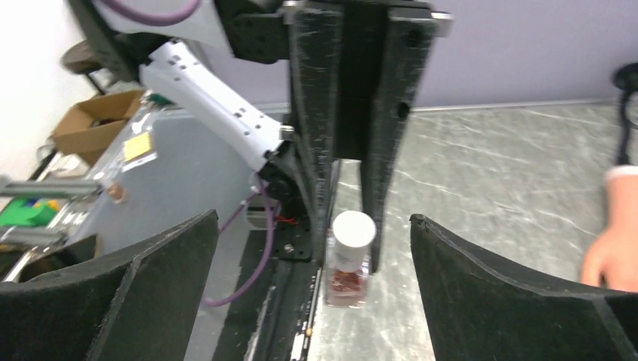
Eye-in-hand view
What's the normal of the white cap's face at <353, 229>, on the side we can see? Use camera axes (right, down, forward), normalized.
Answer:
x=-0.03, y=-0.47, z=-0.88
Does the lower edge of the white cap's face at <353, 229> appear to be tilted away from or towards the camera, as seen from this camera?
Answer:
Towards.
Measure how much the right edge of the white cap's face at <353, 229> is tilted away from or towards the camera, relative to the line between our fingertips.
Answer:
0°.
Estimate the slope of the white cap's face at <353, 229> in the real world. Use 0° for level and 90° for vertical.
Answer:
16°.
